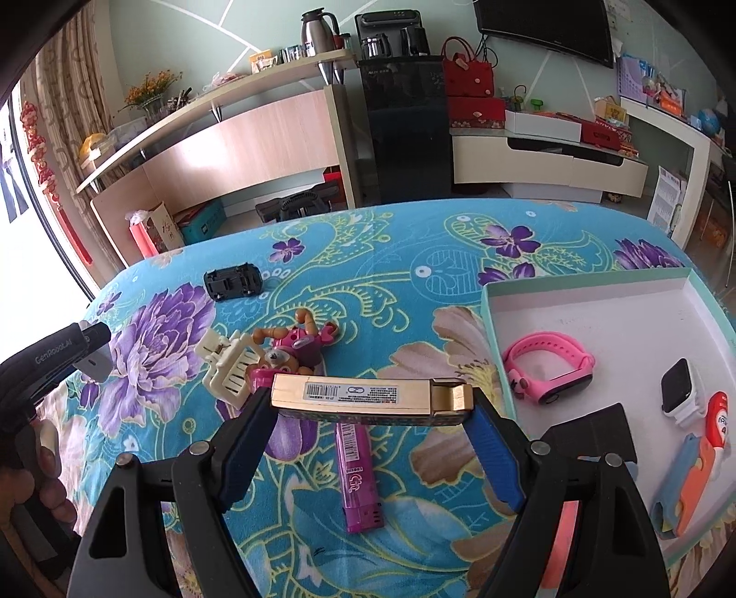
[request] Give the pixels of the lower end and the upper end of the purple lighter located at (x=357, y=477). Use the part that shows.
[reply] (x=366, y=531) and (x=350, y=422)
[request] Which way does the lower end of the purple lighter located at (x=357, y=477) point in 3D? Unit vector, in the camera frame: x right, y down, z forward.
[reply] (0.15, 0.65, -0.74)
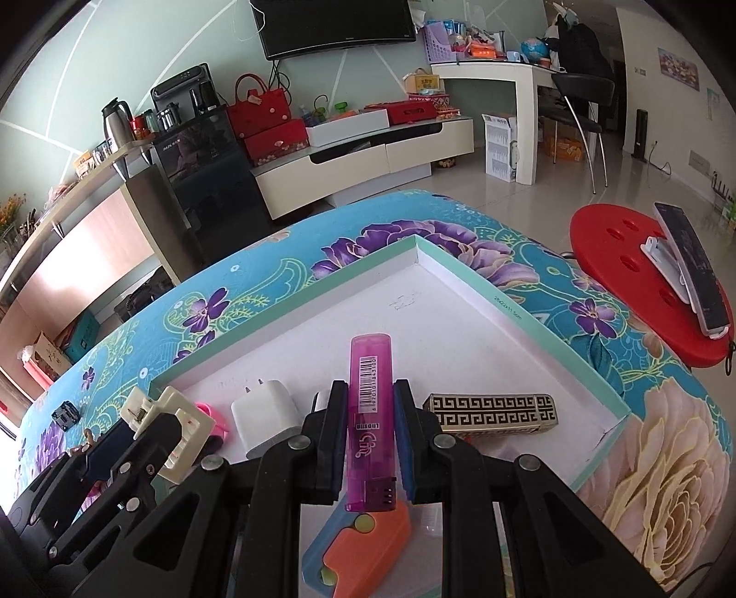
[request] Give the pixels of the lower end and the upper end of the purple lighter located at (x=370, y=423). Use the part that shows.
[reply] (x=372, y=512) and (x=368, y=333)
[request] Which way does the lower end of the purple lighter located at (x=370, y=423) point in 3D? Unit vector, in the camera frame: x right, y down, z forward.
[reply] (0.02, 0.75, -0.66)
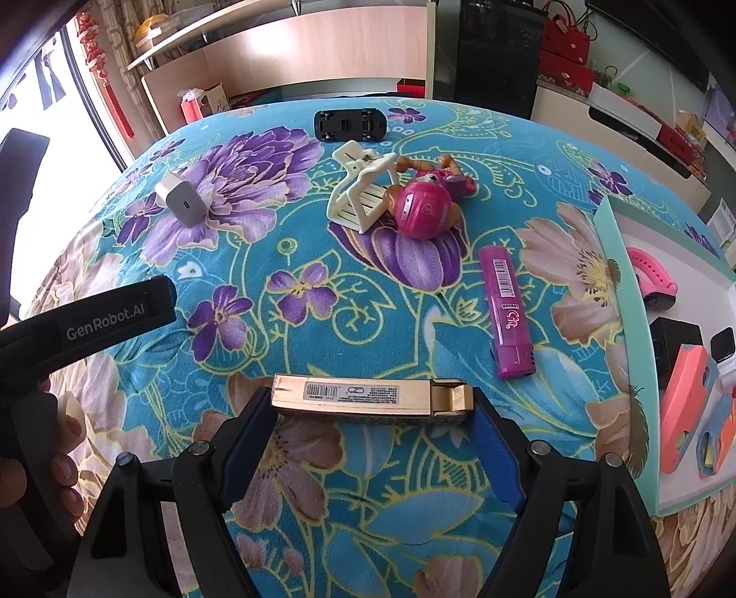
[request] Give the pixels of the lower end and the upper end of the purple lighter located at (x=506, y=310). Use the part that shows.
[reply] (x=517, y=376) and (x=490, y=245)
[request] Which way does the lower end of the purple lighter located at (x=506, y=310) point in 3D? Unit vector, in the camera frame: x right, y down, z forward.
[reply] (-0.06, 0.84, -0.54)
